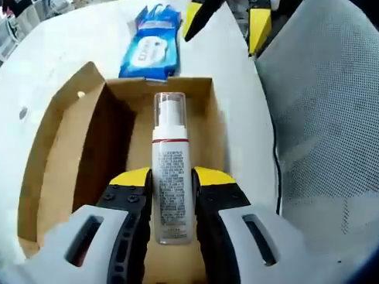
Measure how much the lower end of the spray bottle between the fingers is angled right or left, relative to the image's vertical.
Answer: 2° right
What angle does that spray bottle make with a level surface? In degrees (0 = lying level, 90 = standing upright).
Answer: 9°
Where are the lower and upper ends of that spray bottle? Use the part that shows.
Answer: (174, 244) and (170, 92)
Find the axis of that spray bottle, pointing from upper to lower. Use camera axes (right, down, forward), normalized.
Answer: x=0.06, y=0.97, z=-0.22
